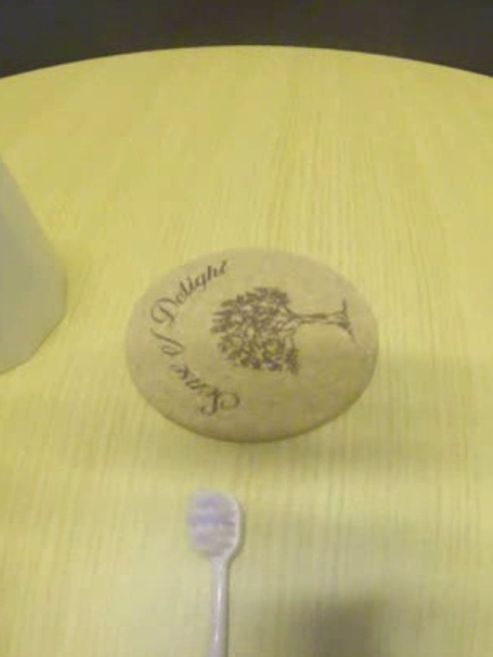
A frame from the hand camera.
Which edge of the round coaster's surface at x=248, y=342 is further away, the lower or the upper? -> upper
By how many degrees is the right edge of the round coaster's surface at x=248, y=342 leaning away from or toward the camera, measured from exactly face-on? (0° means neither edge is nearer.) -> 2° toward
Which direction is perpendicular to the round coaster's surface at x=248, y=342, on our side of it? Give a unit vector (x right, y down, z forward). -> (-0.03, -0.62, -0.79)
